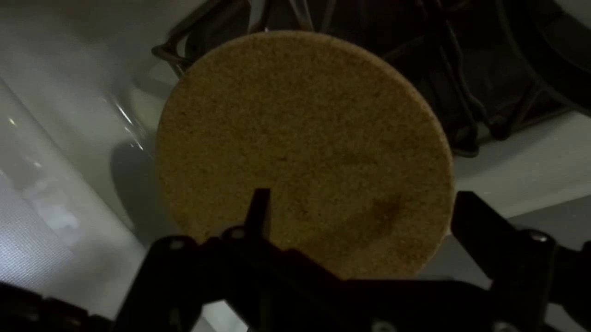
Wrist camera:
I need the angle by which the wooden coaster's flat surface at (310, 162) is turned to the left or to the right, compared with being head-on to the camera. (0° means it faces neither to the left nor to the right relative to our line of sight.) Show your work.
Normal (right, down, forward): (-0.28, 0.47, -0.84)
Result: Left by 16 degrees.
